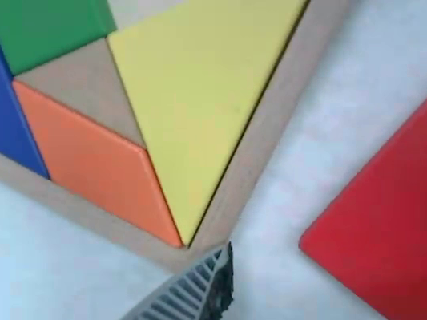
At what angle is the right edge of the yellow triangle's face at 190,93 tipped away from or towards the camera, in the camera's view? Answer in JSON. {"direction": "towards", "degrees": 18}
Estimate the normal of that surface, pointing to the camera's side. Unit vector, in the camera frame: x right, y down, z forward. (-0.25, 0.14, -0.96)
